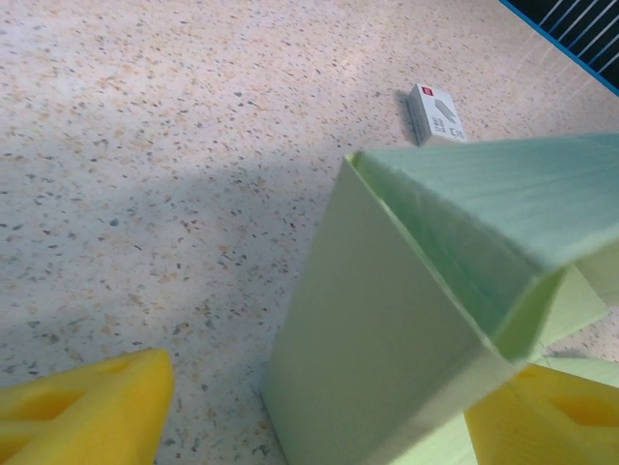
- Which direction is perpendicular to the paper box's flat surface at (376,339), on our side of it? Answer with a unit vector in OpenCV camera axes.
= [-0.86, 0.18, -0.48]
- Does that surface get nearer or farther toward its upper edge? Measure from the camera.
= Nearer.
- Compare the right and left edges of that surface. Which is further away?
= Left.
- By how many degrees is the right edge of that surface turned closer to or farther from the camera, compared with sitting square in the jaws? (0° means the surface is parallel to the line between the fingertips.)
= Closer by 58°.
